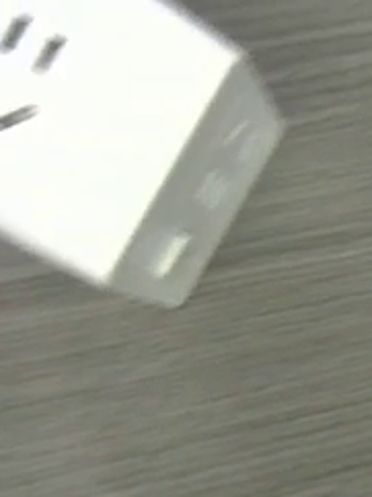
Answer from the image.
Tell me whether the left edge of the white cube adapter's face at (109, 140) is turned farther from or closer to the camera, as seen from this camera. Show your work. Normal (right, down, forward): x=-0.16, y=-0.15, z=-0.97
Result: farther
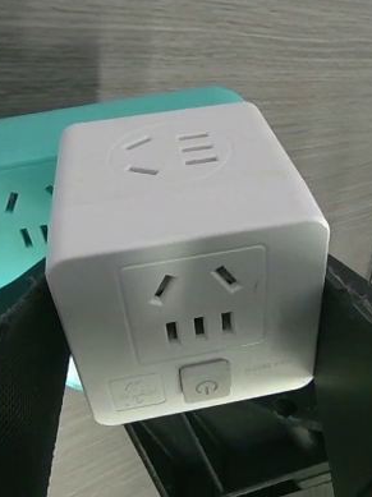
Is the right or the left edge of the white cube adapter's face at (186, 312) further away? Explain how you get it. Normal (right, down, forward): x=0.15, y=0.60, z=-0.79
Result: right
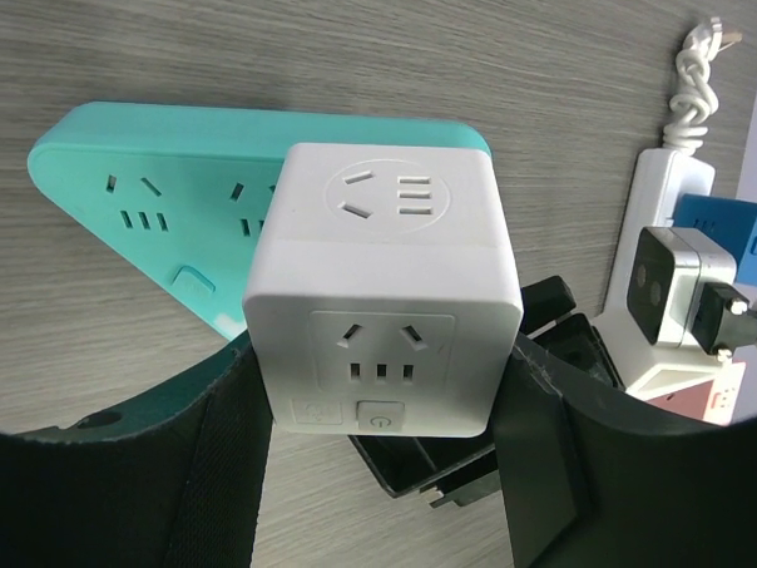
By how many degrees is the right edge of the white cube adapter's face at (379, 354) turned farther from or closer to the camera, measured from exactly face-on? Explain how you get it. Normal (right, down, forward): x=-0.03, y=0.69, z=-0.73
Result: closer by 2°
